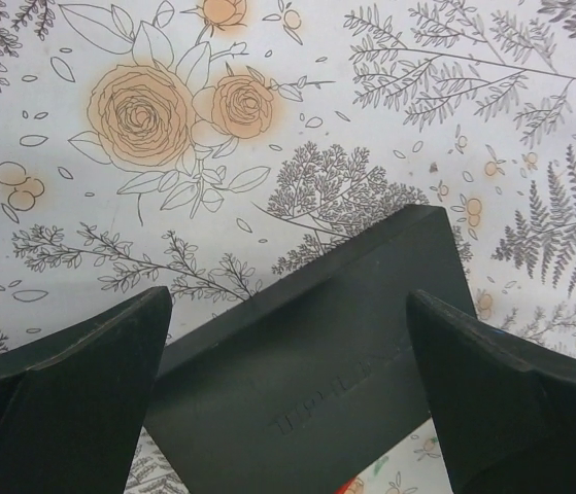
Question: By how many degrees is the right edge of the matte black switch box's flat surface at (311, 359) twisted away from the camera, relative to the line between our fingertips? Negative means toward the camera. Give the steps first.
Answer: Normal (right, down, forward): [0.33, 0.07, -0.94]
Line between the fingertips: [1.00, 0.00, -0.01]
Result: 20

